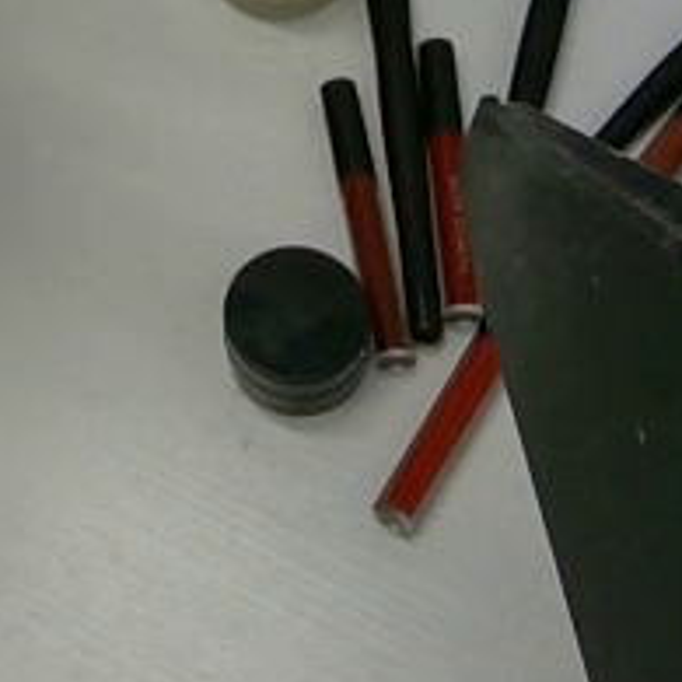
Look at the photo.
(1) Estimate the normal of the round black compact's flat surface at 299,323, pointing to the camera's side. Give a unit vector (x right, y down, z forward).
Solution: (0.03, -0.31, -0.95)
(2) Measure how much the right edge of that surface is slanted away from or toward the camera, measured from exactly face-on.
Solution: 0 degrees.
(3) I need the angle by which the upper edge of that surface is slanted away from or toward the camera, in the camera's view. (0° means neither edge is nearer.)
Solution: 19 degrees away.
